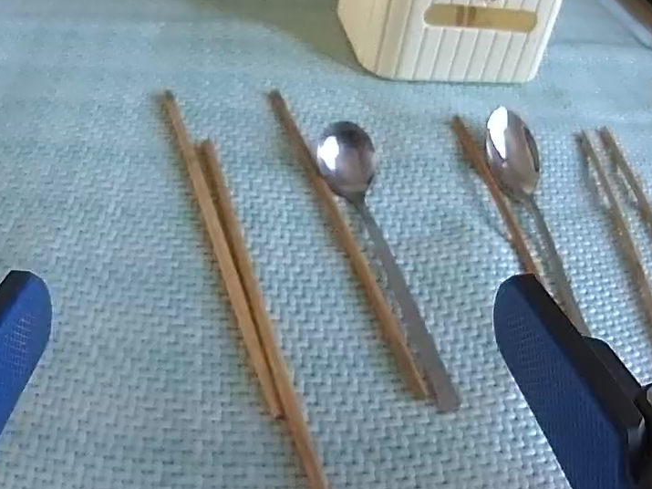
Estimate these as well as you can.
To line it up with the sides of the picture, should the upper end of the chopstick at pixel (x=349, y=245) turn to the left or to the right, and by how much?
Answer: turn it right by 27 degrees
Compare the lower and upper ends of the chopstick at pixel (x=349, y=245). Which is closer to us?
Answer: lower
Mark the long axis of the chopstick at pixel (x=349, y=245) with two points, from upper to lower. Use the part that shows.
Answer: (x=271, y=90) and (x=425, y=398)
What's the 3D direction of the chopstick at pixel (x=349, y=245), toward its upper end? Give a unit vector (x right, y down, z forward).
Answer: [-0.35, -0.75, 0.57]
